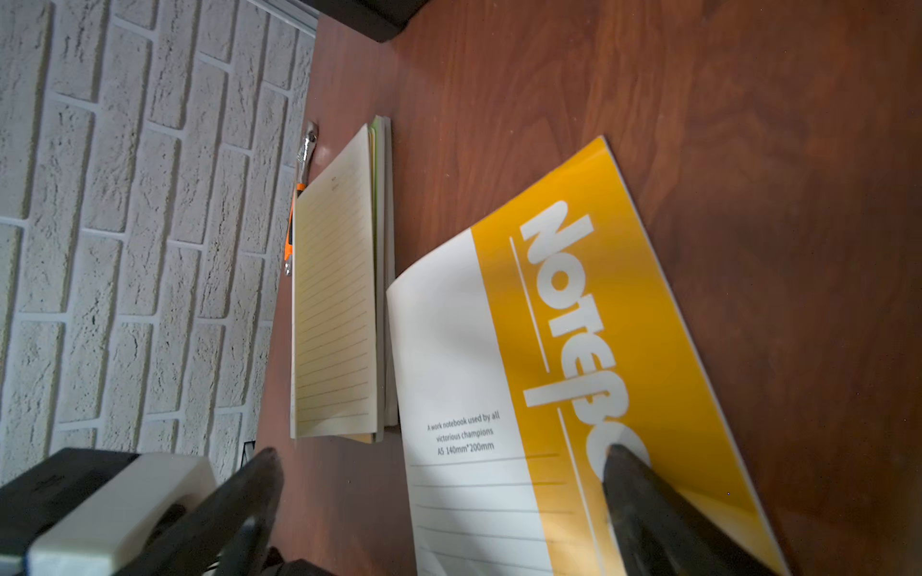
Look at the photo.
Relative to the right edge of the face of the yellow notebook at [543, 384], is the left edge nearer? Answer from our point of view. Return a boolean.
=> False
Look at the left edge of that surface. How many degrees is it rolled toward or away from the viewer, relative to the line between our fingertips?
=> Away from the viewer by 50°.
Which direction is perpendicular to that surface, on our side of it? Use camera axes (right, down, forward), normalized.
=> (-0.73, -0.13, -0.67)
